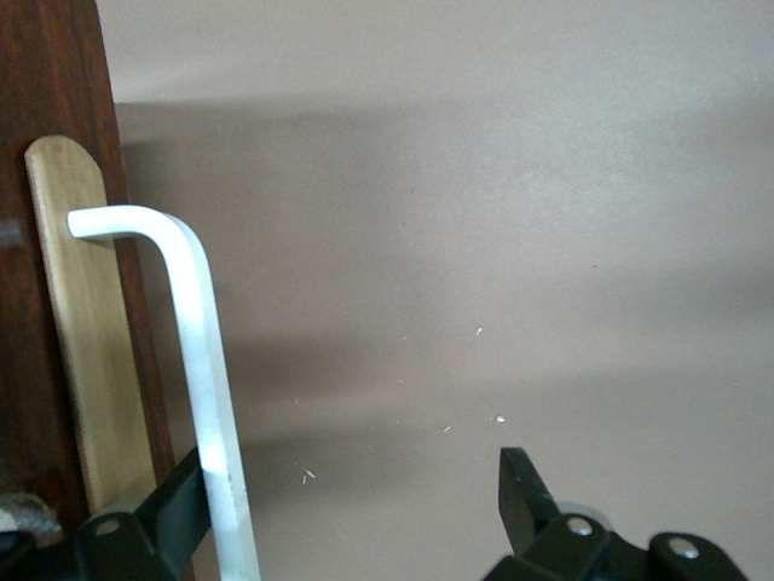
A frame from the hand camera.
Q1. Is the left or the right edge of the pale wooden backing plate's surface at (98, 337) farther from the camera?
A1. The right edge.

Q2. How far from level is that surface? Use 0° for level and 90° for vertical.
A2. 73°.

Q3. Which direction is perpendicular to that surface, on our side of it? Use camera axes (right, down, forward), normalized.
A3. x=0.93, y=-0.16, z=-0.33

